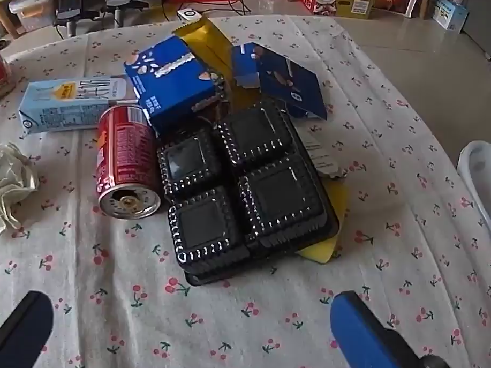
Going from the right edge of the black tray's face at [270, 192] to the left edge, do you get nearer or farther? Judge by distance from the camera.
farther
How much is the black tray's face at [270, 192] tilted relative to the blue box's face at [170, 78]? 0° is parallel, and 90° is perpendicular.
7 degrees
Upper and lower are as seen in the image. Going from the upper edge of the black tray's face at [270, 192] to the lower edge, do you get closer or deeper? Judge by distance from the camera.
closer
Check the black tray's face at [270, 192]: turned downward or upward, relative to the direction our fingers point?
up
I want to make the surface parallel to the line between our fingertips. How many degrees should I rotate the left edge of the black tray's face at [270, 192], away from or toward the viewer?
turn it 25 degrees toward the viewer
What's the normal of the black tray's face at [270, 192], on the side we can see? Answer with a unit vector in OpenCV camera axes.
(-0.27, -0.42, -0.87)
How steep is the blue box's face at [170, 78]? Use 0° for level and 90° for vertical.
16 degrees
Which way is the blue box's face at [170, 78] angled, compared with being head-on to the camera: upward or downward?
up
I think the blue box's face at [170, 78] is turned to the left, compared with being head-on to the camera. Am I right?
yes
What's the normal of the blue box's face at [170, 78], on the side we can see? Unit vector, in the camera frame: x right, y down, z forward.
(-0.15, -0.48, -0.87)
